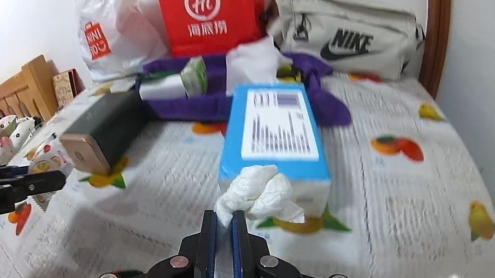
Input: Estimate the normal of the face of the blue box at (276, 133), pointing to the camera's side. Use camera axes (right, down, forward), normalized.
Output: (-0.06, -0.76, -0.65)
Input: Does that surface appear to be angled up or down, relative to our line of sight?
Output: Up
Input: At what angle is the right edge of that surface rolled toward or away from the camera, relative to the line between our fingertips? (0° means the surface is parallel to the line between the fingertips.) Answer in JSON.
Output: {"direction": "toward", "degrees": 8}
